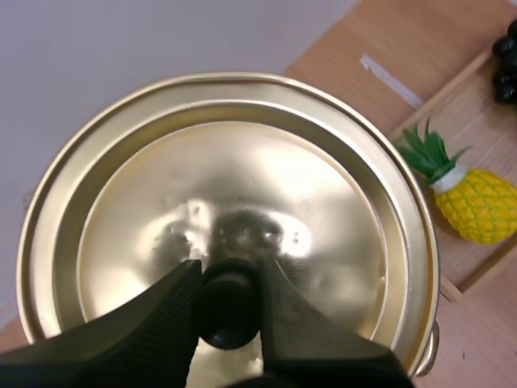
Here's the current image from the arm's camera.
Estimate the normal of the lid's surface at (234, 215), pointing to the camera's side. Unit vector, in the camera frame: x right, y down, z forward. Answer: [0.00, -0.03, -1.00]
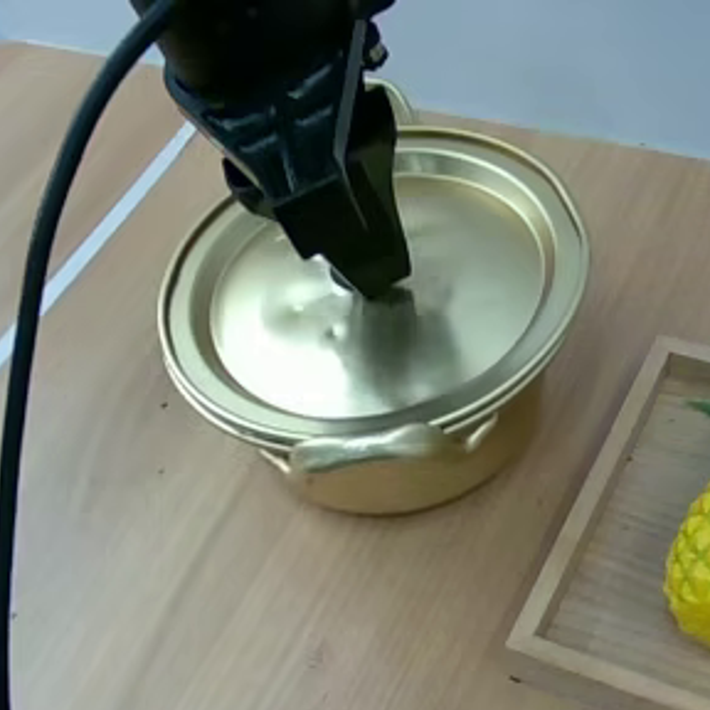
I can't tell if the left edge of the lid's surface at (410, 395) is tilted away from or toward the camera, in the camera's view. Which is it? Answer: away
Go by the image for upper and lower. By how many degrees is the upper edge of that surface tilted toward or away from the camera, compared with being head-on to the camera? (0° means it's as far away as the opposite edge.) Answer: away by 42°
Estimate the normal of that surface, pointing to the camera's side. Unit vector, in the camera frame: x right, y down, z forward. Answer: [-0.22, -0.69, -0.69]
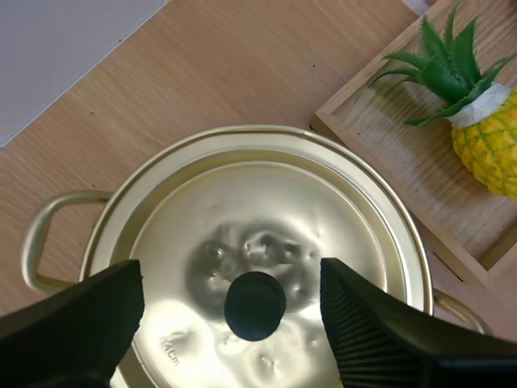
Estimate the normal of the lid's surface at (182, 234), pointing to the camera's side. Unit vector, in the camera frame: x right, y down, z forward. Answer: [-0.04, -0.13, -0.99]
